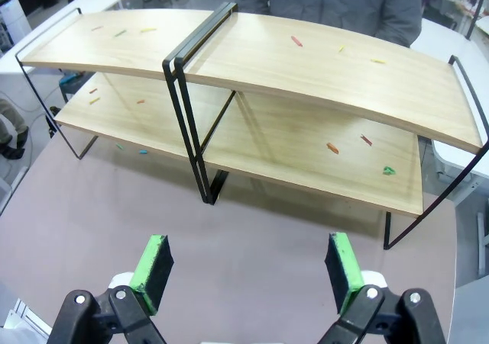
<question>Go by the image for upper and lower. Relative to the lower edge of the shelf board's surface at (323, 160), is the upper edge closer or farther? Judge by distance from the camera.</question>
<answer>Farther</answer>
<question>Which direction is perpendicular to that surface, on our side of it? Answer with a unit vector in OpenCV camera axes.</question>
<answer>[-0.03, -0.57, -0.82]</answer>
